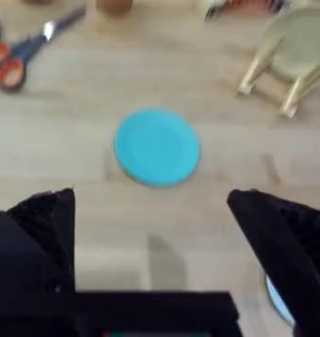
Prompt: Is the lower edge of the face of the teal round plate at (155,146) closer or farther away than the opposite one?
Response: closer

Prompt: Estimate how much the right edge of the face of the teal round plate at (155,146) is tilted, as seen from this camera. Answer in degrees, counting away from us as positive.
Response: 15

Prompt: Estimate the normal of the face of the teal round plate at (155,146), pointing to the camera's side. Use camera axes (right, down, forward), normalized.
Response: [0.25, -0.36, -0.90]

